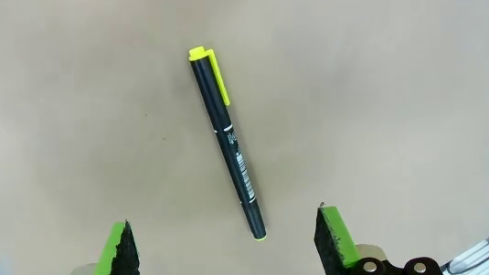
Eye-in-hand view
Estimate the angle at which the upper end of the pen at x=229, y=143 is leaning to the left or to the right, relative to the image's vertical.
18 degrees left
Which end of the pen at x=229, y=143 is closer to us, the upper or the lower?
upper
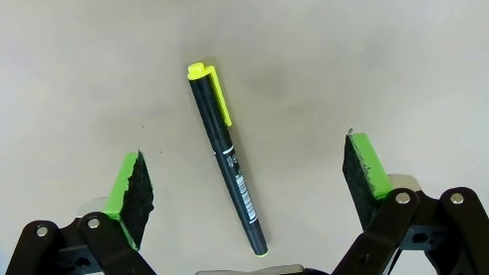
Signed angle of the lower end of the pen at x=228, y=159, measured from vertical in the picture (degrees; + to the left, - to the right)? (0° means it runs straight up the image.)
-18
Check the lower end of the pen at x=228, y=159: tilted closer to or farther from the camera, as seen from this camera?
farther
